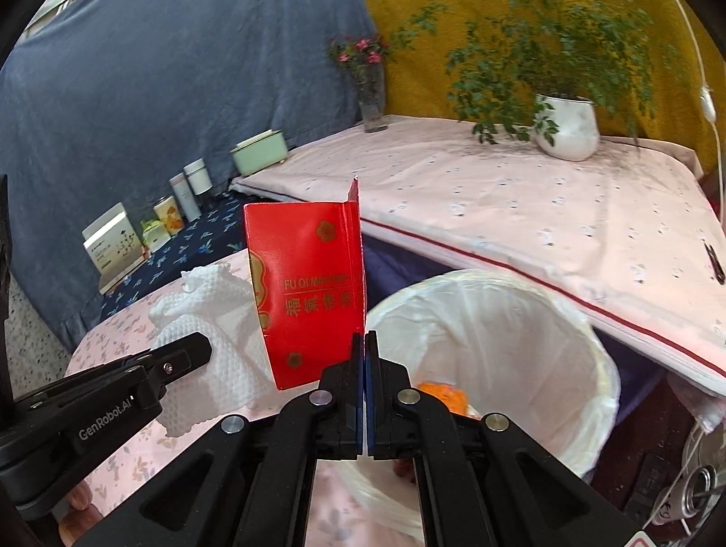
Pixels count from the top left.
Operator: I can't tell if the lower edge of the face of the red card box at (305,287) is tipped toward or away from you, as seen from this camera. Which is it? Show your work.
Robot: Normal (right, down, forward): [0.23, 0.13, -0.97]
Result: Away
